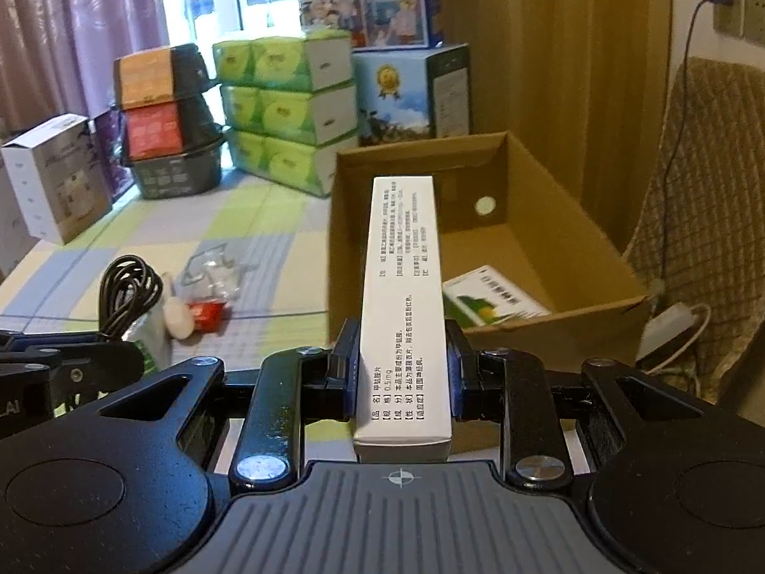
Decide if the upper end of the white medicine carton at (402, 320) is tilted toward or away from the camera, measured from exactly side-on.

away

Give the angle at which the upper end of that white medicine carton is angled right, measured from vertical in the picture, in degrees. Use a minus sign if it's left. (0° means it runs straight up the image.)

0

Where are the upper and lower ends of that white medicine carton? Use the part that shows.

(401, 176) and (403, 462)

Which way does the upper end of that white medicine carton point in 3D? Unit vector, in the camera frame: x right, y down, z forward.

x=0.03, y=-0.70, z=0.71

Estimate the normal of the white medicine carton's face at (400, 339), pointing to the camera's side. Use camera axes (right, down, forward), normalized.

x=-0.05, y=-0.71, z=-0.70

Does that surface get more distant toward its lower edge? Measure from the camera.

no

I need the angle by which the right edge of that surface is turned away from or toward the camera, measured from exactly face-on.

toward by 2°

